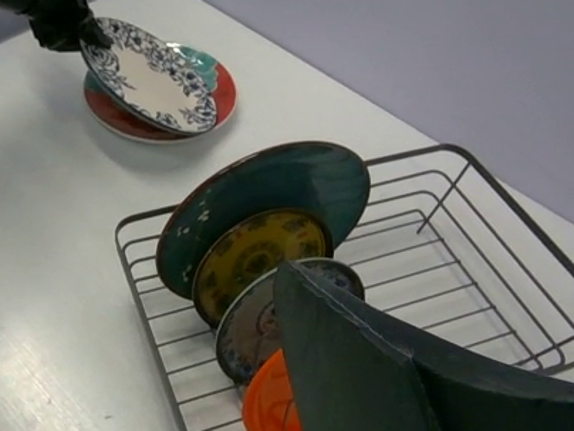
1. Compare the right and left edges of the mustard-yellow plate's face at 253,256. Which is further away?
Right
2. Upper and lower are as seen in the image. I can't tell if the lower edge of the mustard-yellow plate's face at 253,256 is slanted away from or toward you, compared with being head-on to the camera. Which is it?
Away
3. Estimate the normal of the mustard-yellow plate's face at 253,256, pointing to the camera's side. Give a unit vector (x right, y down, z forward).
x=0.47, y=0.50, z=-0.73
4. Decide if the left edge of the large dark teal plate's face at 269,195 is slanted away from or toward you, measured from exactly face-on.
Toward
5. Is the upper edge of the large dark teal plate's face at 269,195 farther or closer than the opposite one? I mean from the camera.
Closer
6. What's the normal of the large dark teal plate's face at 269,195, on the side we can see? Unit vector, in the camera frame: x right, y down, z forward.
x=0.43, y=0.70, z=-0.57
